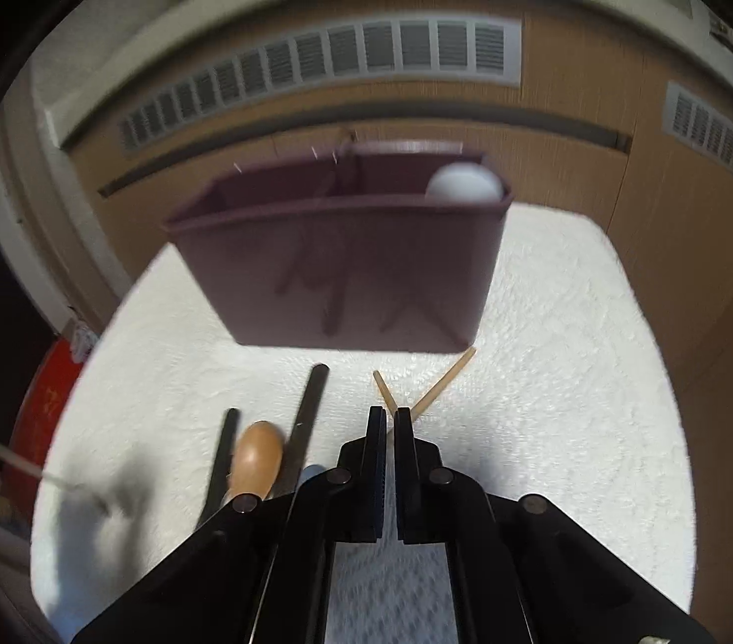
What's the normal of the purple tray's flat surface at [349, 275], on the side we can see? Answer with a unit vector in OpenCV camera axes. (-0.13, 0.77, -0.63)
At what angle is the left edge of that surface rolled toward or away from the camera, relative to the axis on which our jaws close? Away from the camera by 5 deg.
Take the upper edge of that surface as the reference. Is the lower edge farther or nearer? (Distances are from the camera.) Farther.
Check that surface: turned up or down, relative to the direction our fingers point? Down.
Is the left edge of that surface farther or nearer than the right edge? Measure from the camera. Farther.
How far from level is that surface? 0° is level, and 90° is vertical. 89 deg.
